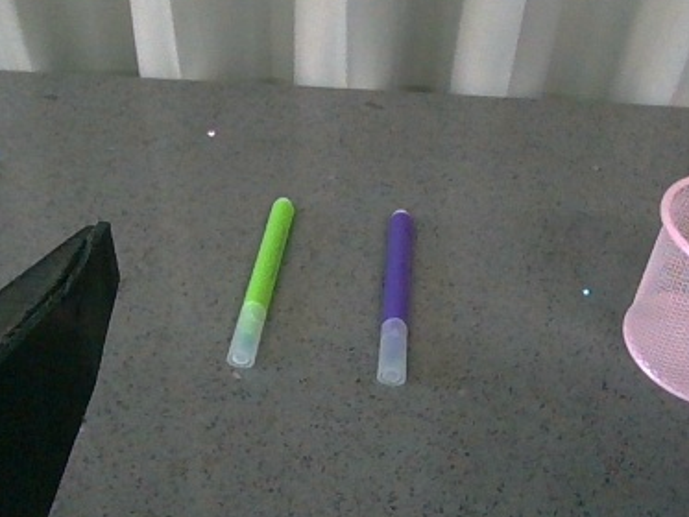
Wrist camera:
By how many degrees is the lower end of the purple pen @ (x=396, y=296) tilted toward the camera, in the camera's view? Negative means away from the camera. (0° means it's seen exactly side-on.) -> 46
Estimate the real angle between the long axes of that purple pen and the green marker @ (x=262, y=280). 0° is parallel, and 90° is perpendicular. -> 3°
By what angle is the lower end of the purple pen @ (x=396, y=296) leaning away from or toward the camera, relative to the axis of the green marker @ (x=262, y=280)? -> Toward by 3°
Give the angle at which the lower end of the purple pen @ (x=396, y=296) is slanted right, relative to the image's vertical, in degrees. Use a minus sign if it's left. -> -4
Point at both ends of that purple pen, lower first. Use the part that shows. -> (x=390, y=385) and (x=402, y=211)
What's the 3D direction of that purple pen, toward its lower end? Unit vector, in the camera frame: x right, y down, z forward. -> (-0.11, 0.67, -0.74)
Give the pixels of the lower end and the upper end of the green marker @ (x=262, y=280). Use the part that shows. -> (x=238, y=367) and (x=286, y=198)
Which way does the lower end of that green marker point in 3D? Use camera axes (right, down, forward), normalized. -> (-0.12, 0.70, -0.70)
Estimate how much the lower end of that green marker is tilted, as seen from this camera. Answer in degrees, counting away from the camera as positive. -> -42
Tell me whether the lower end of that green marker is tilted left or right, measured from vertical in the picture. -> Left
